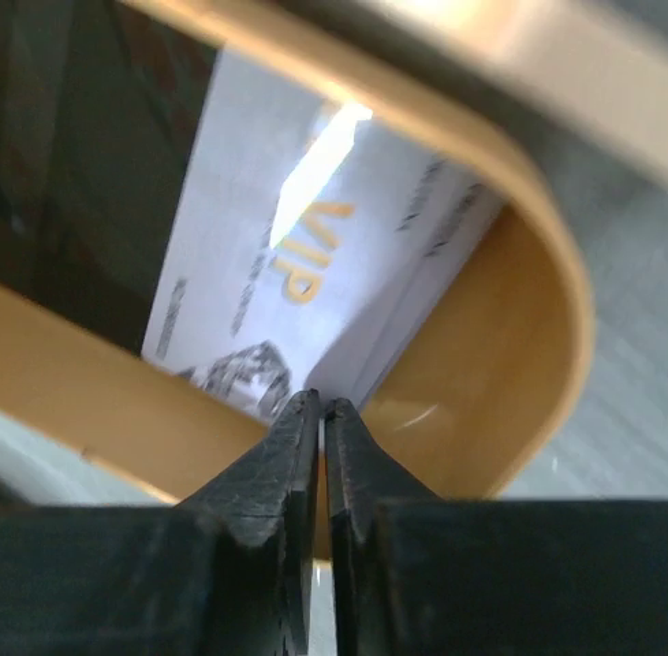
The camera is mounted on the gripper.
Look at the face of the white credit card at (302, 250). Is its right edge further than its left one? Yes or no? No
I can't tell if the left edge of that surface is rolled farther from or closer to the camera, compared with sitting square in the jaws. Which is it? Farther
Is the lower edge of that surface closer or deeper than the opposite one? Deeper
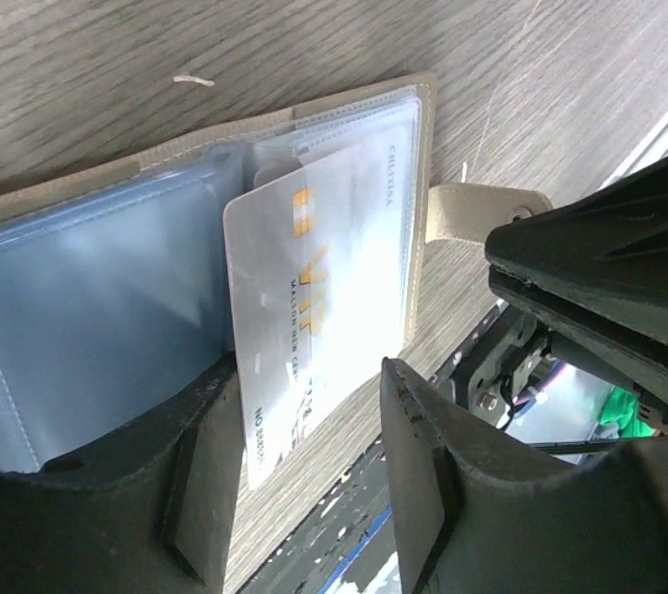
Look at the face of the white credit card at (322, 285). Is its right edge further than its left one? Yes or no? Yes
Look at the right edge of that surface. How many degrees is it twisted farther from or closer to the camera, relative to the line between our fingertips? 49 deg farther
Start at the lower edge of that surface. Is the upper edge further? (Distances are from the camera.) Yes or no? No
